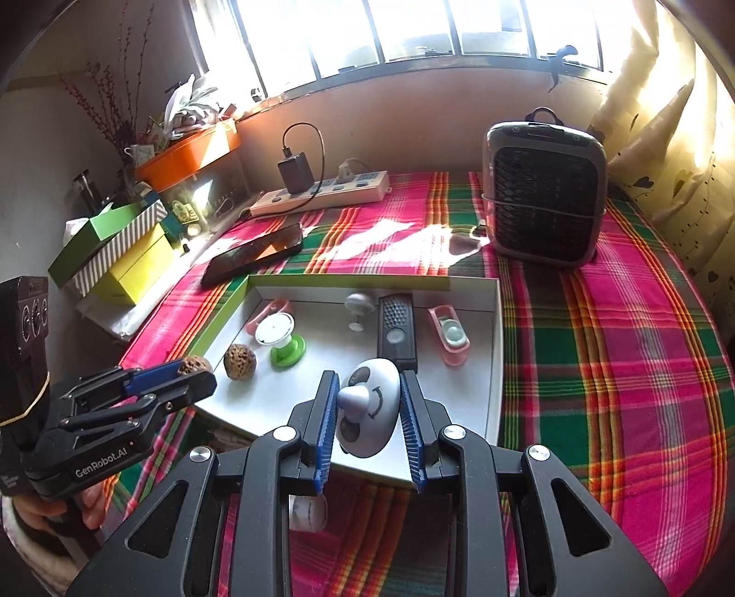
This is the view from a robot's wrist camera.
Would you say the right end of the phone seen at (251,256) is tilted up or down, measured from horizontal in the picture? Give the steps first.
Ends: right (304,236); left (199,279)
Result: up

